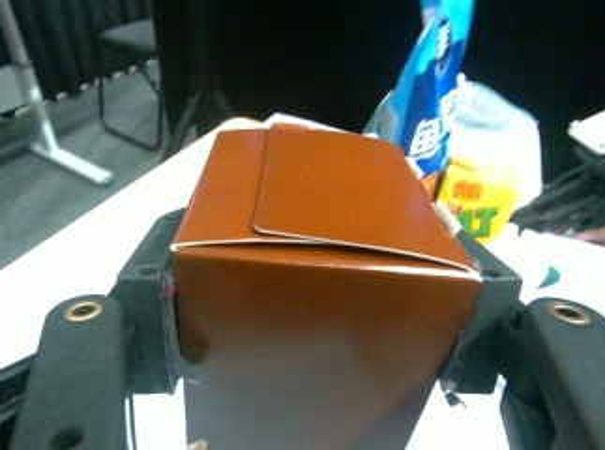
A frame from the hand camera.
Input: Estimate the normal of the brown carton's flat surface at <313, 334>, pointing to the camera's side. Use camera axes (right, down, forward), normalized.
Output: [0.04, 0.45, -0.89]
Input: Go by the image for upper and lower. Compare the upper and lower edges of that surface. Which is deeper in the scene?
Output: Lower
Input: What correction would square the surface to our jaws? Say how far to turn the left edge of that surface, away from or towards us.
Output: Turn it 3° towards us
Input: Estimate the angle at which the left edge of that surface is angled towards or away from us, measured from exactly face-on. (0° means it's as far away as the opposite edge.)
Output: 4° towards
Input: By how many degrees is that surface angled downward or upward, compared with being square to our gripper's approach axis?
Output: 9° down
